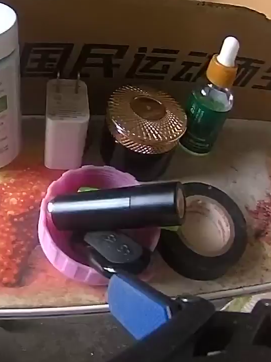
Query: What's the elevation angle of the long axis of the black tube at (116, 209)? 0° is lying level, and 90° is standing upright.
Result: 34 degrees
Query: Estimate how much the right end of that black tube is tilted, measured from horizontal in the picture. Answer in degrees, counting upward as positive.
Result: 7
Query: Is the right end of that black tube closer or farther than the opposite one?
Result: closer
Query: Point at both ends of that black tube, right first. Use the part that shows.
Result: (184, 200) and (48, 218)
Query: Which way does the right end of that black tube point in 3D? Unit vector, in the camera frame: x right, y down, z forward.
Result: (0.94, -0.15, -0.31)
